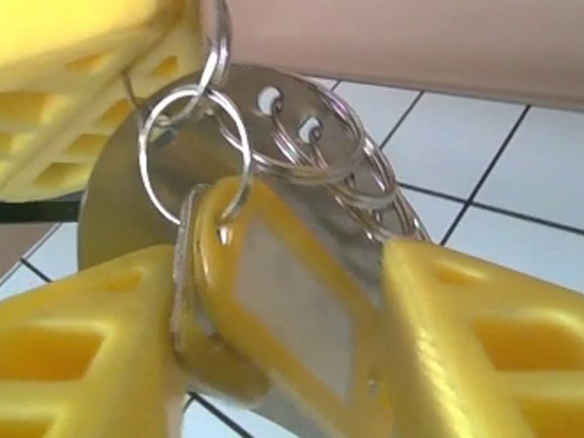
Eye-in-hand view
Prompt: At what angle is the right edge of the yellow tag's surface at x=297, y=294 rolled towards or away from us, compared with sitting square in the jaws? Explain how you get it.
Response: Normal (right, down, forward): x=0.64, y=-0.11, z=-0.76
Line between the fingertips: x=1.00, y=-0.02, z=0.01
Result: Away from us by 40 degrees

